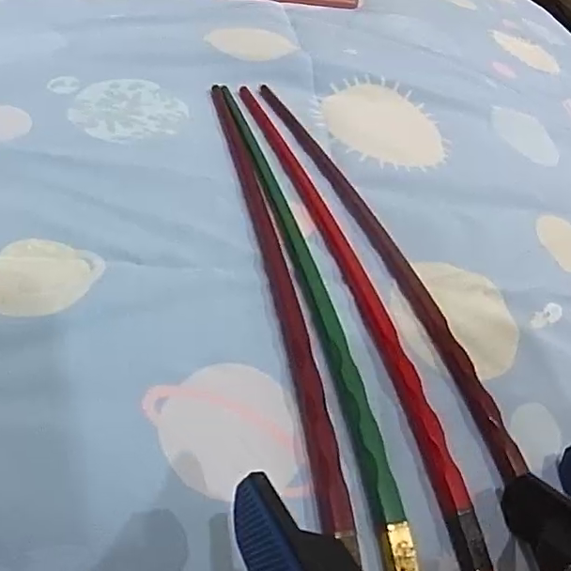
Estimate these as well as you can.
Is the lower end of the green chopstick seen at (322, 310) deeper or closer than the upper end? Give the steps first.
Ends: lower (394, 543); upper (222, 87)
Axis, upper to lower (right, down, forward): [0.29, 0.77, -0.56]
Result: closer
